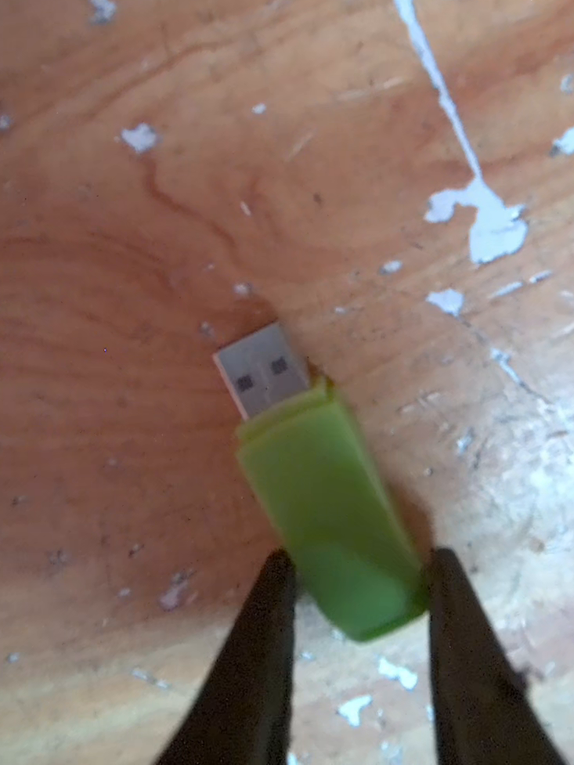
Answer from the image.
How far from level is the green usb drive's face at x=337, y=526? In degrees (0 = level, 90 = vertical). 3°.
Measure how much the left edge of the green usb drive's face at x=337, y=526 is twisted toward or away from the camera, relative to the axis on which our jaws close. 0°.
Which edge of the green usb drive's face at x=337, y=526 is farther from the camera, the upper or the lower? Lower.
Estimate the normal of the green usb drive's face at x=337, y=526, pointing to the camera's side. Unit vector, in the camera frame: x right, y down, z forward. x=-0.13, y=0.33, z=-0.93
